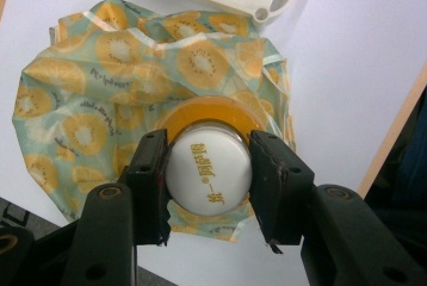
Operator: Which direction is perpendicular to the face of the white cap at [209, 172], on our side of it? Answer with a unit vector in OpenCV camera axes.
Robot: [0.04, 0.18, -0.98]
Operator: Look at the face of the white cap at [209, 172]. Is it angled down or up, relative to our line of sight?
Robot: Down
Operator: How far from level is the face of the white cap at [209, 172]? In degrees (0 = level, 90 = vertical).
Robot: 8°
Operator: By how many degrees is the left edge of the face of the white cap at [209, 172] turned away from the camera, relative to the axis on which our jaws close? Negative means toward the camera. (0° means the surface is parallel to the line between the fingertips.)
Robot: 4
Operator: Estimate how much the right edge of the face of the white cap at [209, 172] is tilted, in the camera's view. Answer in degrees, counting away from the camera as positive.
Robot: 1
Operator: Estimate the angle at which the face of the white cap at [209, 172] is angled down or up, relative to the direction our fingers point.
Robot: Up by 7°
